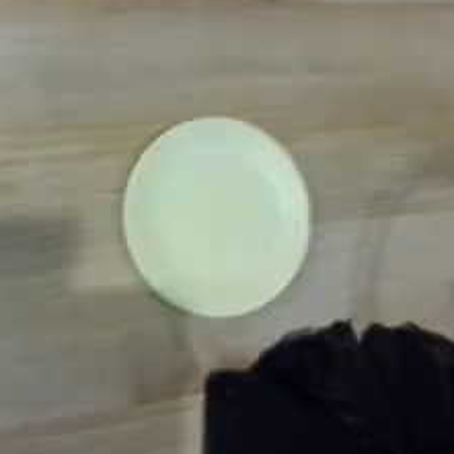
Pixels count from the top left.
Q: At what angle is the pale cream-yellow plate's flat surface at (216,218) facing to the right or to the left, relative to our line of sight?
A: to the right by 20 degrees
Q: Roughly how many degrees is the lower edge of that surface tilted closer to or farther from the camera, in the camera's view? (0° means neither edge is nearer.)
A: closer to the camera by 5 degrees
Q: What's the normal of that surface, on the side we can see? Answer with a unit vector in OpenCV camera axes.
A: x=0.35, y=-0.07, z=-0.93
